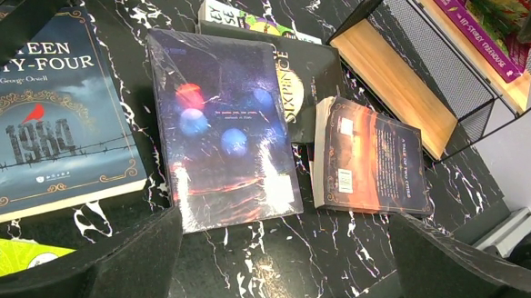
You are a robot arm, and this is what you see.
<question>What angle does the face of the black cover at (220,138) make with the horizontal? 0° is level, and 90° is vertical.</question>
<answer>12°</answer>
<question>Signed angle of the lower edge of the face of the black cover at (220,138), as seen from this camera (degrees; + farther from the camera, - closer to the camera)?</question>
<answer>-19</answer>
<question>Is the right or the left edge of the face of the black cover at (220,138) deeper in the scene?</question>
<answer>right</answer>
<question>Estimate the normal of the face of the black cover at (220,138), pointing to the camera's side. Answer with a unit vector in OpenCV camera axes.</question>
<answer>[0.47, -0.27, -0.84]</answer>
